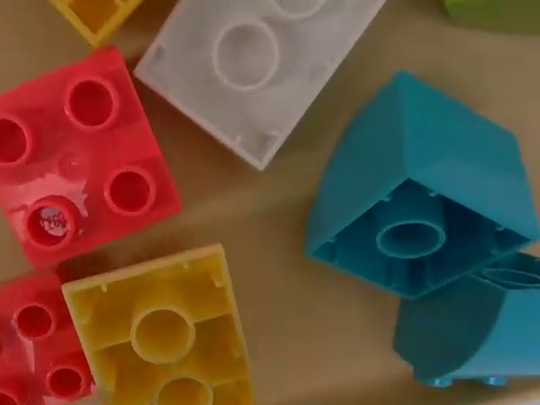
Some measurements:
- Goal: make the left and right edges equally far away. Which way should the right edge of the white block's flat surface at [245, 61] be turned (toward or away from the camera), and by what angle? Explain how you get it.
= Normal (right, down, forward): (0.28, 0.14, -0.95)
Result: Turn it toward the camera by 13 degrees
